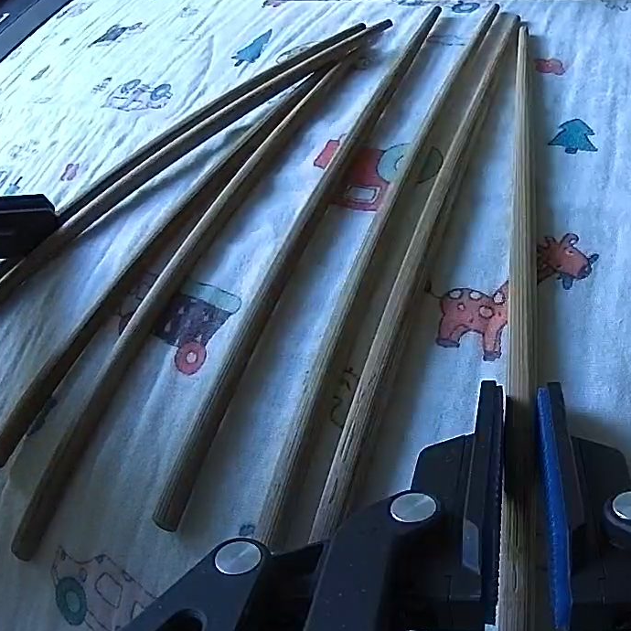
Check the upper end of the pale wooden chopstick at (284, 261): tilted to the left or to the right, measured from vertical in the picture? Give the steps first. Ends: upper (440, 8); lower (164, 529)
Result: to the right
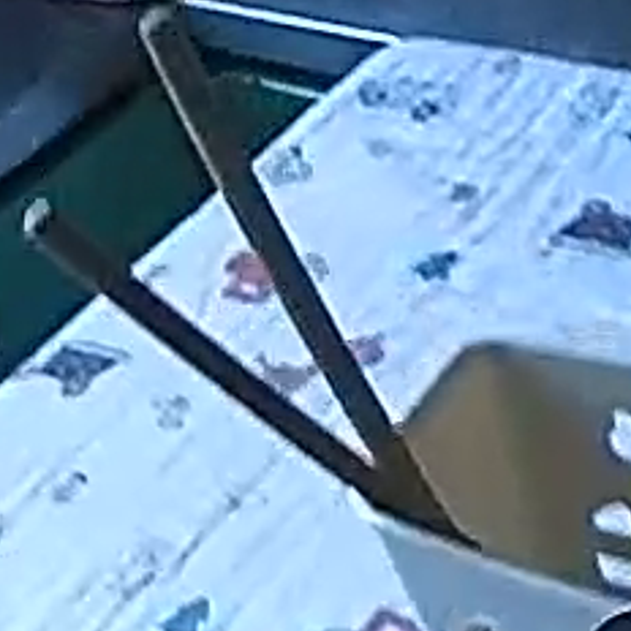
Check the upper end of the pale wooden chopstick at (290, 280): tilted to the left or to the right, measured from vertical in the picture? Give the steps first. Ends: upper (149, 11); lower (443, 543)
Result: to the left
